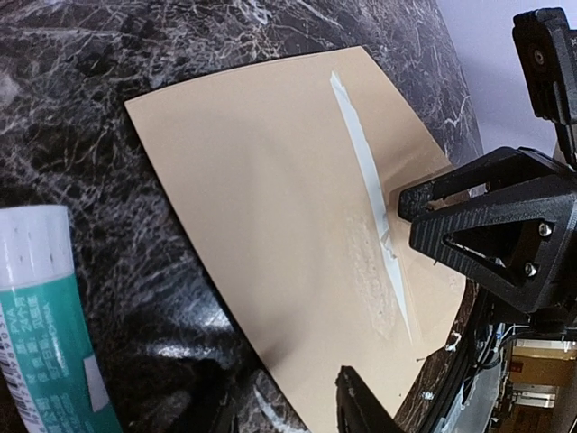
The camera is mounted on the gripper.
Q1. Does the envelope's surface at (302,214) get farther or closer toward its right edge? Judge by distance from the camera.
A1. Farther.

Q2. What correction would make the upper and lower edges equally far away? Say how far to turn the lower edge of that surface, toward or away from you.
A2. Turn it 6° away from me.

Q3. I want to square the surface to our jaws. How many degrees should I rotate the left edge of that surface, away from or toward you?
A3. Turn it 42° away from me.

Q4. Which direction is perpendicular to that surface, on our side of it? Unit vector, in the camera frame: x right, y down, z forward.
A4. (0.67, -0.07, -0.73)

